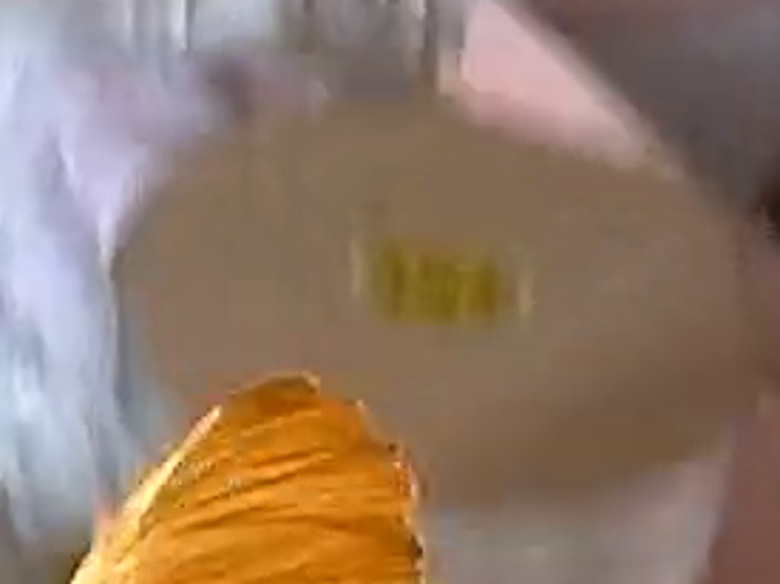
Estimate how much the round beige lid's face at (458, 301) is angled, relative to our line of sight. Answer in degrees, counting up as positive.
51
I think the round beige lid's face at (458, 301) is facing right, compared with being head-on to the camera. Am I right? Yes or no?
Yes
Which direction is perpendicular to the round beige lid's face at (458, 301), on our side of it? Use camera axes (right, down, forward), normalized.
[0.13, -0.77, -0.62]
